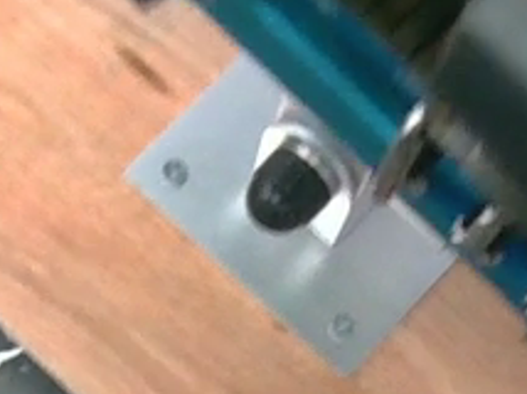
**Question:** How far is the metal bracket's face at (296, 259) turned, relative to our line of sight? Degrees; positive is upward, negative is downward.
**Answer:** 19

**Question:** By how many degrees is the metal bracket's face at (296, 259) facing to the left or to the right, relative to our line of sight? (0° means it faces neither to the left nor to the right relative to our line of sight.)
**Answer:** to the right by 5°

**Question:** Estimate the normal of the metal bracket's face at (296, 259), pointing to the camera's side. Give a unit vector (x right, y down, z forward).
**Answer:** x=0.06, y=-0.37, z=-0.93

